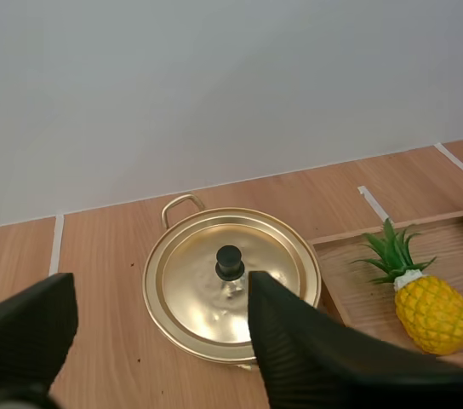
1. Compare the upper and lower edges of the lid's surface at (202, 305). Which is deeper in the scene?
upper
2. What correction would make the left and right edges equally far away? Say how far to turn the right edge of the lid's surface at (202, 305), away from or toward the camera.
turn it 4 degrees away from the camera
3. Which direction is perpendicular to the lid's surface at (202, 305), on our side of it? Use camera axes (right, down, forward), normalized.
(0.00, -0.70, -0.72)
